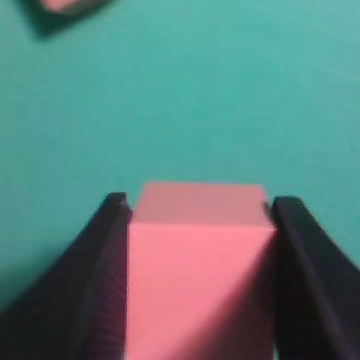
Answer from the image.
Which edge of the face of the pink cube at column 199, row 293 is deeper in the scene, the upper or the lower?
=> lower
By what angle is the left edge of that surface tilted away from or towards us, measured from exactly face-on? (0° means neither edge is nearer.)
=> 2 deg away
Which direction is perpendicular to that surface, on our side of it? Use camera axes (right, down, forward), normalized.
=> (-0.07, 0.27, -0.96)
